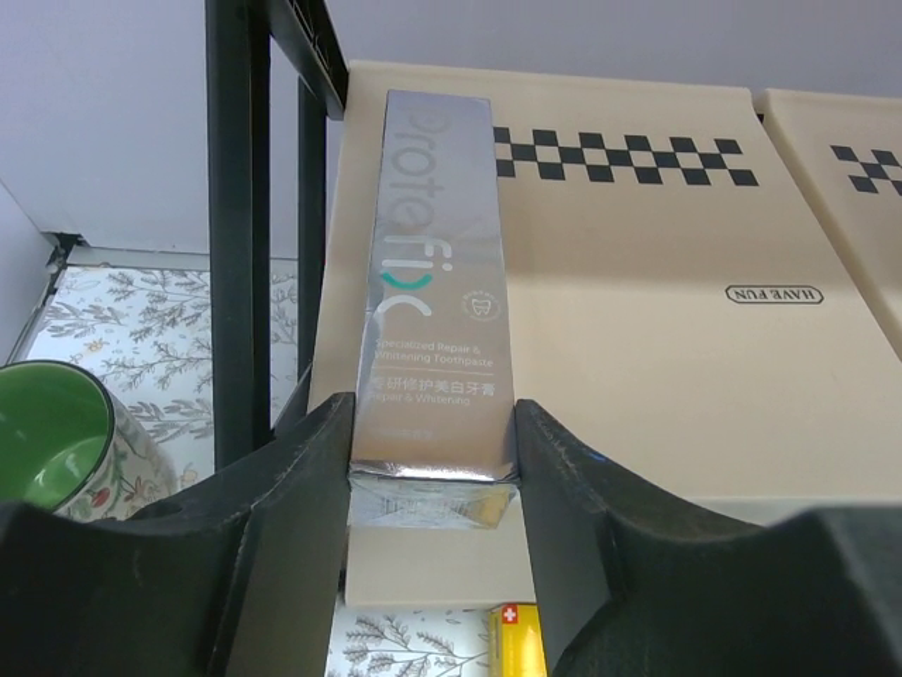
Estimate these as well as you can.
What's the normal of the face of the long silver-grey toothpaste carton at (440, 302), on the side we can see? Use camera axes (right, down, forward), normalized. [0.11, -0.59, -0.80]
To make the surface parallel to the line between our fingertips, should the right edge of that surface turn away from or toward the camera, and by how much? turn it toward the camera by 6 deg
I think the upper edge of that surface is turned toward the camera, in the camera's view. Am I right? no
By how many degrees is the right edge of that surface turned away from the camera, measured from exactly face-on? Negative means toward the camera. 7
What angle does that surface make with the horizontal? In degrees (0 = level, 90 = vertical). 2 deg
